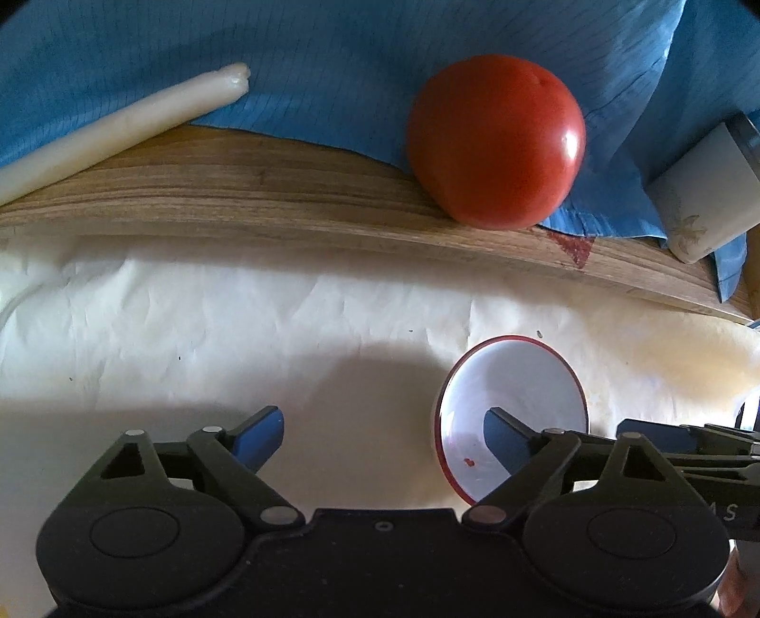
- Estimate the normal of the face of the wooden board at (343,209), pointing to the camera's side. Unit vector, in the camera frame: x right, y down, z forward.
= [0.20, -0.27, -0.94]
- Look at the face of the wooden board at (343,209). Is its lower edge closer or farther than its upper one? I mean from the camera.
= closer
